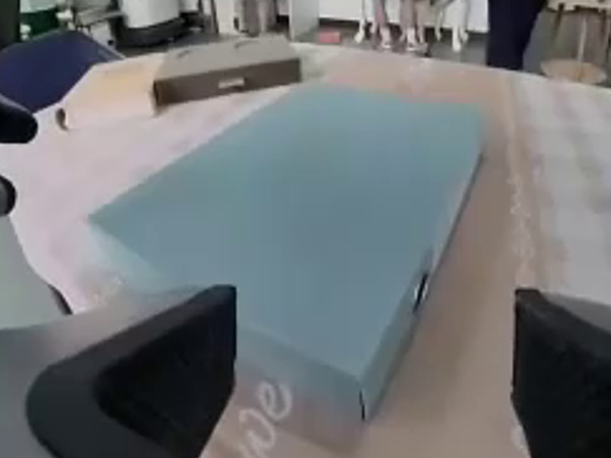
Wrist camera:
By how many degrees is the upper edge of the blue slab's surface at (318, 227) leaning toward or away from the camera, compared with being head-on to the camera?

47 deg away.

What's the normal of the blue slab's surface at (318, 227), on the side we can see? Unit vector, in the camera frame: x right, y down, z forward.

x=-0.10, y=-0.73, z=-0.68

